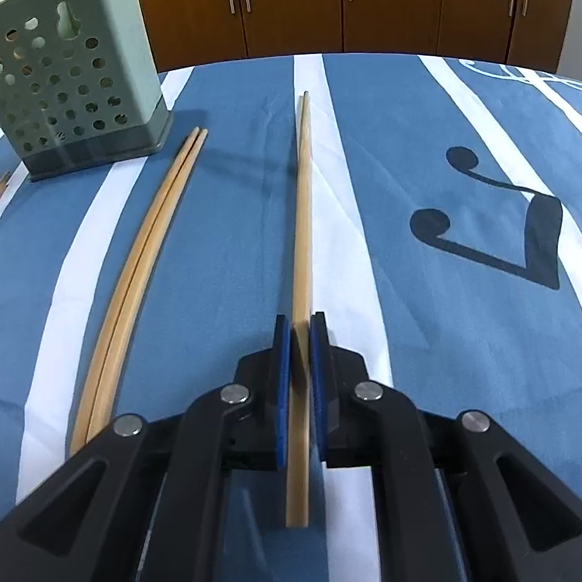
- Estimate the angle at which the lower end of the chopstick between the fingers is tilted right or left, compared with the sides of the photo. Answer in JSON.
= {"direction": "left", "degrees": 1}
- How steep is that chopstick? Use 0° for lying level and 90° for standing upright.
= 0 degrees
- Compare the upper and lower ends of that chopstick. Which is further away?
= the upper end
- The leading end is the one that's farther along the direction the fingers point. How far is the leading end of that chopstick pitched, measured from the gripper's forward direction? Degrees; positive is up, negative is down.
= 35
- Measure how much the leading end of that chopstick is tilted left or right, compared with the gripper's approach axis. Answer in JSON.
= {"direction": "right", "degrees": 1}
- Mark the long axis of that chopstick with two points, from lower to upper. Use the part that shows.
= <297, 527> and <305, 91>
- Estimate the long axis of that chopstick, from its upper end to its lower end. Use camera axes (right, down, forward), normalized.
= [-0.04, 0.85, -0.53]
